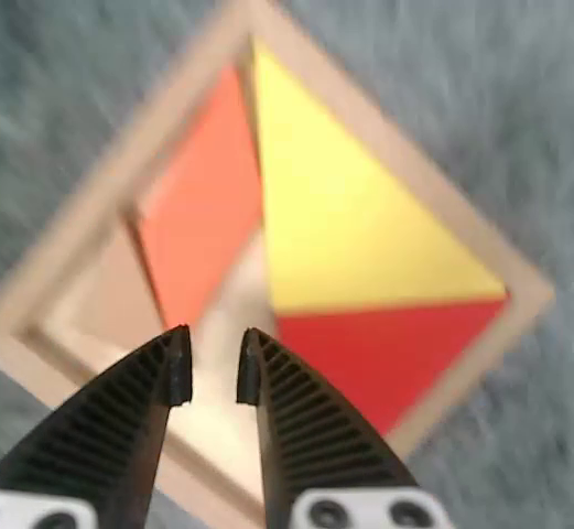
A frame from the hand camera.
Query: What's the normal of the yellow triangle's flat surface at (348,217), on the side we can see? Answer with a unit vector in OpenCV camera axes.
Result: (0.19, 0.15, -0.97)
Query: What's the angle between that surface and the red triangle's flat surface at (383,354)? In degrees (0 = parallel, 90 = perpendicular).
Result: 1°
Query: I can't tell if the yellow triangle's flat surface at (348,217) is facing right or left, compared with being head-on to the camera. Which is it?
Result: Right
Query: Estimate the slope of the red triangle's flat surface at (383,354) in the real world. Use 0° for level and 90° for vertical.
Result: 1°
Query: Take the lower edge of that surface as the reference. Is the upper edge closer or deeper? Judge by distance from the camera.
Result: Closer
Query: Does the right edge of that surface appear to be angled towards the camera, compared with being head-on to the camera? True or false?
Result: False
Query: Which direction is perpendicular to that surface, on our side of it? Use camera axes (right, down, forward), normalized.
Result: (0.18, 0.16, -0.97)
